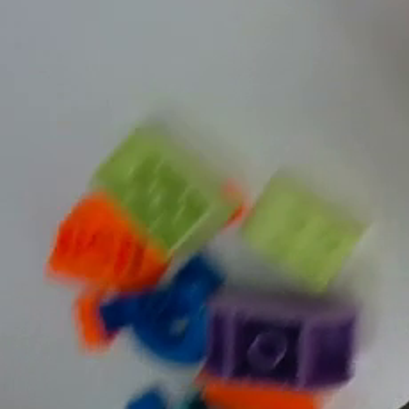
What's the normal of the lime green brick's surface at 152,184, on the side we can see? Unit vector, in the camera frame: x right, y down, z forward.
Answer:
[-0.50, -0.34, -0.80]
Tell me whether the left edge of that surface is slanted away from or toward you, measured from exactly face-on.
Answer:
away
